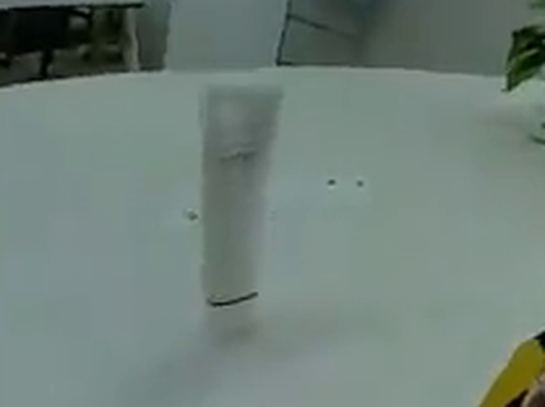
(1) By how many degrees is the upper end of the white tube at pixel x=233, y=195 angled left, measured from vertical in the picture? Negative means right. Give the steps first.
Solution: Ends: upper x=242, y=83; lower x=230, y=306
Result: -3
